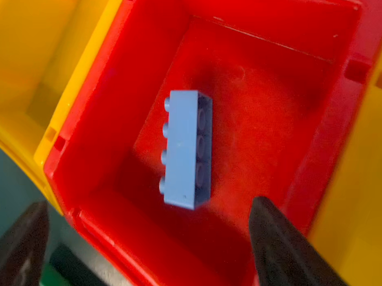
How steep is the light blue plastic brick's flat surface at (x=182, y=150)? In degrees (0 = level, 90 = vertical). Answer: 5°.
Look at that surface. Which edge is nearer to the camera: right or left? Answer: The right edge.
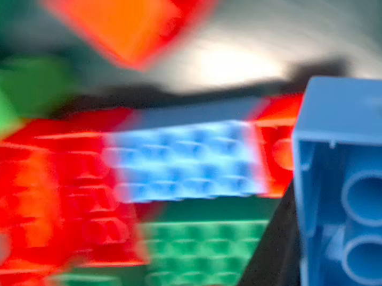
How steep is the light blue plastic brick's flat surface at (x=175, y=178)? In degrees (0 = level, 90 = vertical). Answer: 2°.
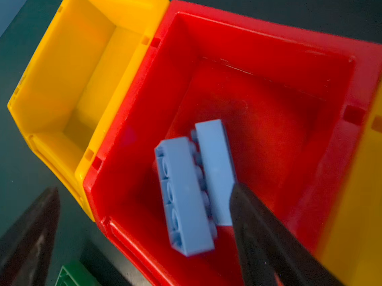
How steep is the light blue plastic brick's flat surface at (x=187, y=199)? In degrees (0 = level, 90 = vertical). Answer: 12°.
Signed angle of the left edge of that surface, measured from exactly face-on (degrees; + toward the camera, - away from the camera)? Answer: -4
